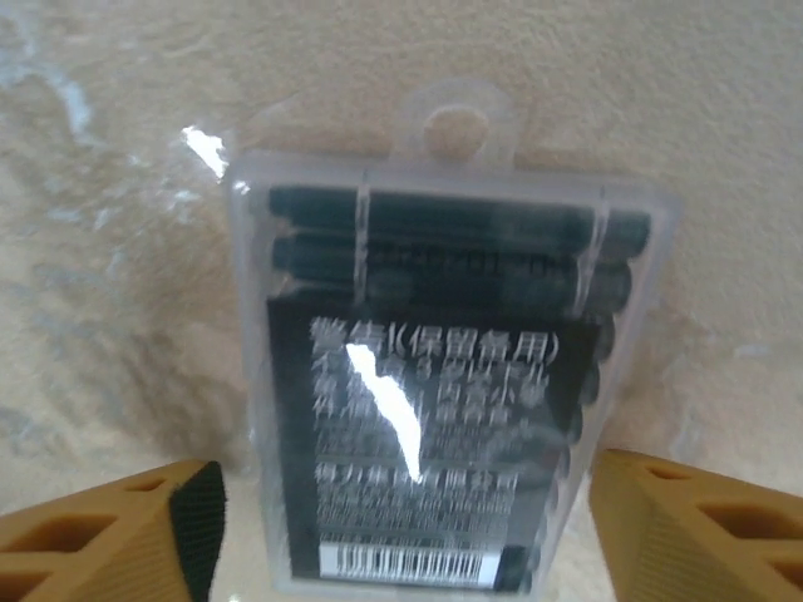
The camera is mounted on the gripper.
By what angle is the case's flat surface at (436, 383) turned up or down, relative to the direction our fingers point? down by 1 degree
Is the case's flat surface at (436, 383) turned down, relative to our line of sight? yes
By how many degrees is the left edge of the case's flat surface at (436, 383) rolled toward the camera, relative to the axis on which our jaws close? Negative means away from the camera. -2
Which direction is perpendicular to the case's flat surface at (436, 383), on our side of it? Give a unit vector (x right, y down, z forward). [-0.03, 0.45, -0.89]
